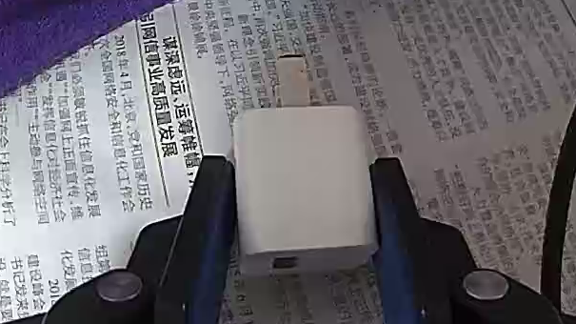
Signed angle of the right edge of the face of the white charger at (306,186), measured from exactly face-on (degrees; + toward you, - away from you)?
-5
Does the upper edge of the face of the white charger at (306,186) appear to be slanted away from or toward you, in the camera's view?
Away from me
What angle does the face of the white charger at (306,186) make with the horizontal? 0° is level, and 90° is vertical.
3 degrees
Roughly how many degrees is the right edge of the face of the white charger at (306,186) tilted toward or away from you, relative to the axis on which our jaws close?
Away from me by 3 degrees
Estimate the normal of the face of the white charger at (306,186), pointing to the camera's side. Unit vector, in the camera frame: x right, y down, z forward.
x=0.05, y=-0.31, z=-0.95
